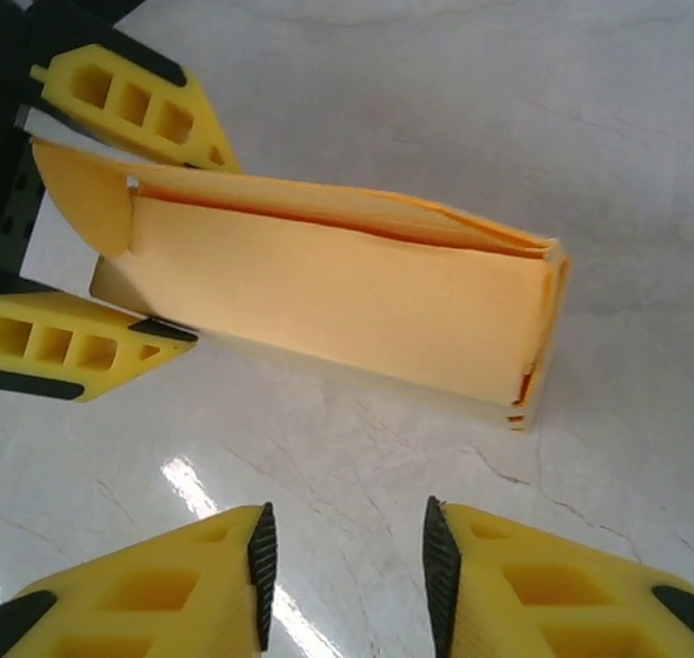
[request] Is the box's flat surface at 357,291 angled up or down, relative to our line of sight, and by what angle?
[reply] 0 degrees
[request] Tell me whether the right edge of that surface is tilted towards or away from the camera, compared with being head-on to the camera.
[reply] towards
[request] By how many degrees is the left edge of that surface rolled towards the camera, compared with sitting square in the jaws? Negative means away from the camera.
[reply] -24
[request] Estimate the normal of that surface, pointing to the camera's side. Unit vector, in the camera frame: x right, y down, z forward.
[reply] x=-0.40, y=0.06, z=-0.91
